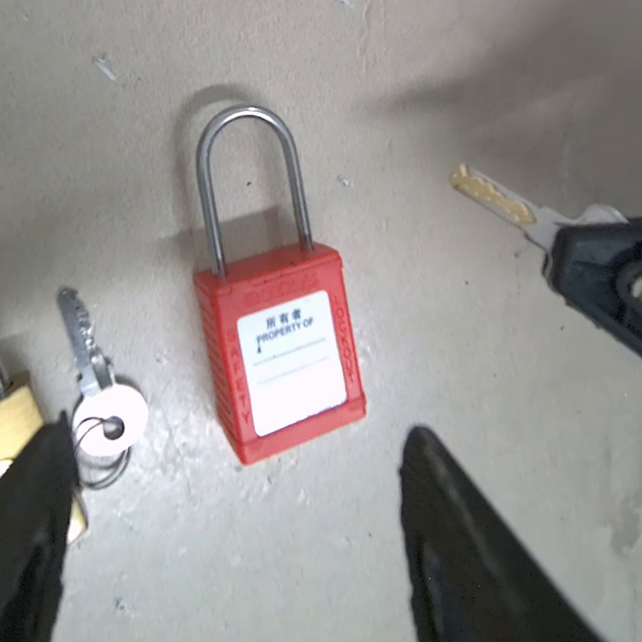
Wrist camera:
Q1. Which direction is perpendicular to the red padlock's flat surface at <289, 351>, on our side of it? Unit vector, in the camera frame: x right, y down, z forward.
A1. [0.43, 0.26, -0.86]

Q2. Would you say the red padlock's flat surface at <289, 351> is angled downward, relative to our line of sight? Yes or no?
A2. Yes

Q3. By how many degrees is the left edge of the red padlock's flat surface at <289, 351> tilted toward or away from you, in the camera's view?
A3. Toward by 24 degrees

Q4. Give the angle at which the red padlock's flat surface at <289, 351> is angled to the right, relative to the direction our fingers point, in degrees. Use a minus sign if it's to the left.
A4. 19

